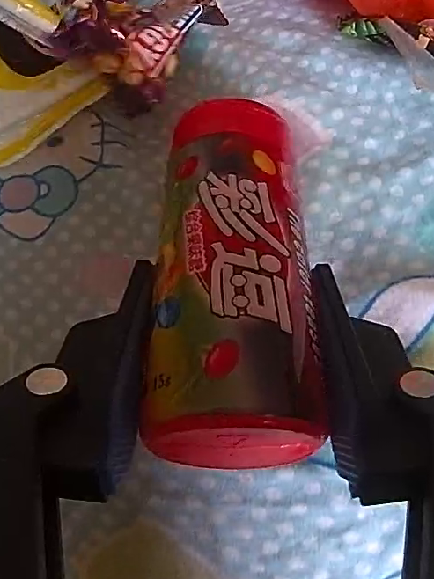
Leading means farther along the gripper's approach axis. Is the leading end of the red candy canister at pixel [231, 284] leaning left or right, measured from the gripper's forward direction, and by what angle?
1 deg left
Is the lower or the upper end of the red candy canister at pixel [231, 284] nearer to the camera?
lower
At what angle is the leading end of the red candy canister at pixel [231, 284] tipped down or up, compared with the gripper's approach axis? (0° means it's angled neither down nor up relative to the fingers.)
25 deg up
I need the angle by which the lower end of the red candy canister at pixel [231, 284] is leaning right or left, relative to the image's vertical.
1 deg right
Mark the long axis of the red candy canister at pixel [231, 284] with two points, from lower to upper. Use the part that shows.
[233, 469] and [230, 98]
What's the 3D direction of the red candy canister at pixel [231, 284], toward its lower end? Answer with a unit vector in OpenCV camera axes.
(-0.01, 0.82, -0.57)
